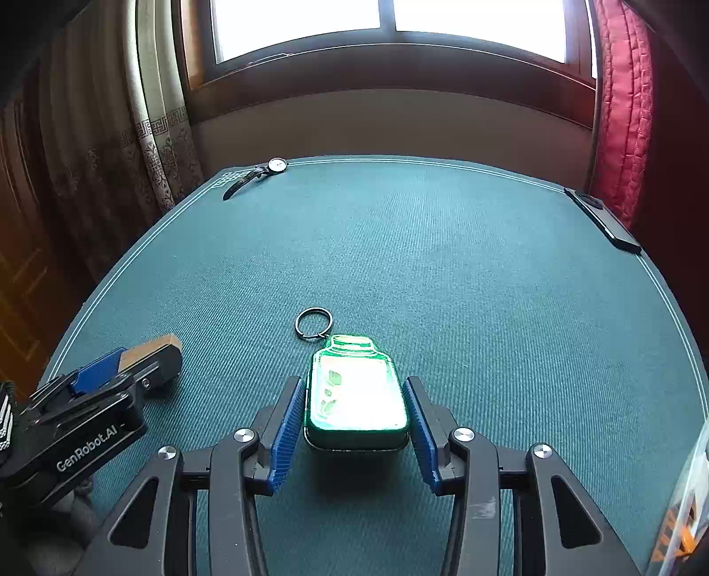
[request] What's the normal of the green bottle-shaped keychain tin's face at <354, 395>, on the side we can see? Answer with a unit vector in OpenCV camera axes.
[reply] (-0.02, -0.74, -0.67)
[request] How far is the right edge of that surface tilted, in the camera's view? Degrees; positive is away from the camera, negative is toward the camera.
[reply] -1
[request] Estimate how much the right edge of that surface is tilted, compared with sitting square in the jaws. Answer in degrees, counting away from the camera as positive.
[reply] -1
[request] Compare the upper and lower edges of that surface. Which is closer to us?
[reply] lower
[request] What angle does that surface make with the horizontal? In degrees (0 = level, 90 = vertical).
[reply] 4 deg
